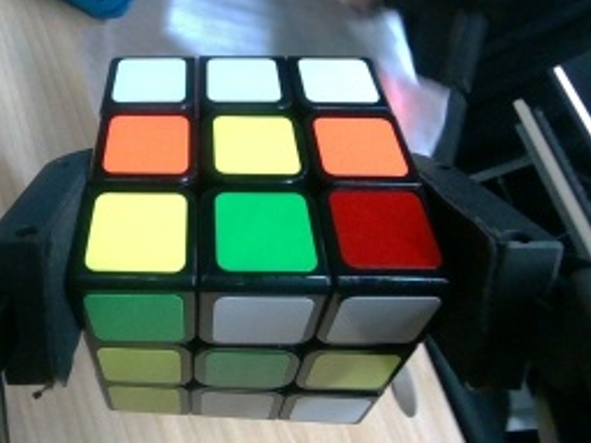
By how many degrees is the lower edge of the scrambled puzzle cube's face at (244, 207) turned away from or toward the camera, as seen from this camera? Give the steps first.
Normal (right, down, forward): (0.13, -0.56, -0.82)
Result: 36 deg toward the camera
